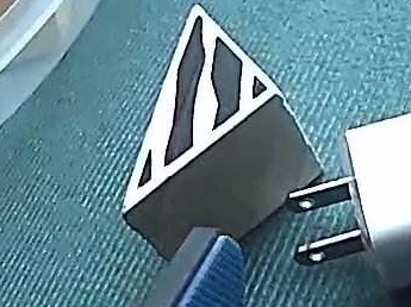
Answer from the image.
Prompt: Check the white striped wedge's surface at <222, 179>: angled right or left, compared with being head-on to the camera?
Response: Right

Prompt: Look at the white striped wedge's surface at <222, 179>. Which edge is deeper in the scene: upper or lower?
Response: The lower edge

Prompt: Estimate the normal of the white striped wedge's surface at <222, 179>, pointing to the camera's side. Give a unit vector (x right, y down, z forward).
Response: [0.43, 0.54, -0.72]

